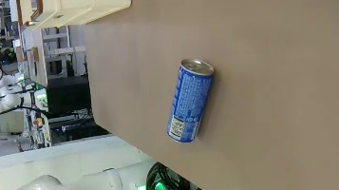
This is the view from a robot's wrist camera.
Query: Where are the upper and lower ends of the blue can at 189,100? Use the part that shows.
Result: 199,59 and 178,141
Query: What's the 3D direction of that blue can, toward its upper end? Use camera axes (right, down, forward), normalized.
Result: [0.19, -0.86, -0.47]
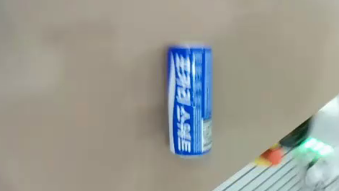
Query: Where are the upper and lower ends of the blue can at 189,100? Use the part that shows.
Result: 188,44 and 190,155
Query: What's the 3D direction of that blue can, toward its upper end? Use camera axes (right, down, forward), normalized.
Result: [-0.04, -0.99, -0.14]
